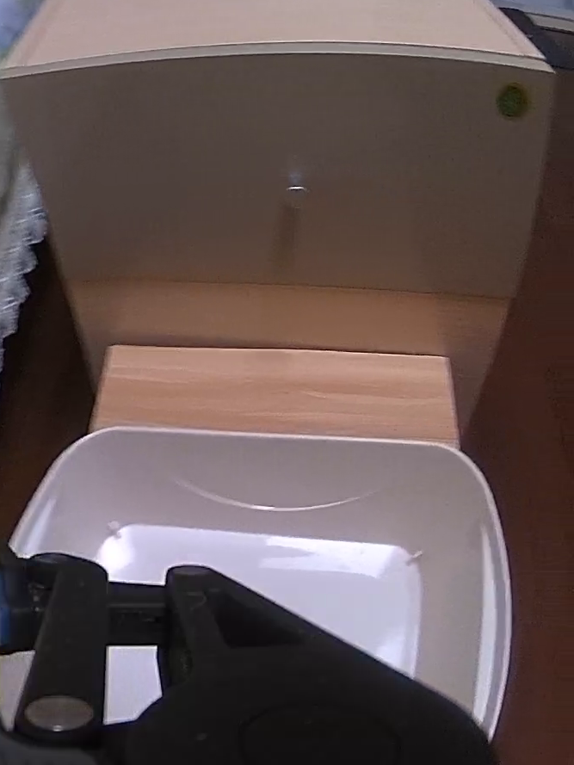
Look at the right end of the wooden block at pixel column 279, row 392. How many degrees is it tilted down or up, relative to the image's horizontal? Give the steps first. Ends: right column 461, row 403; left column 92, row 381
Result: 3° down
